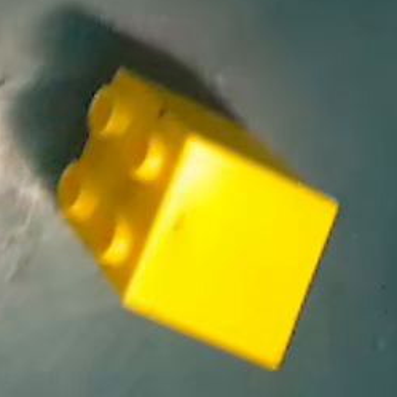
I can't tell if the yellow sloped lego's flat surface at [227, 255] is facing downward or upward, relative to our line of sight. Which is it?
down

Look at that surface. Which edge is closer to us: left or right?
left

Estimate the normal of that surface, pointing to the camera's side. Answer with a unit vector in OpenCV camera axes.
(0.48, 0.43, -0.77)

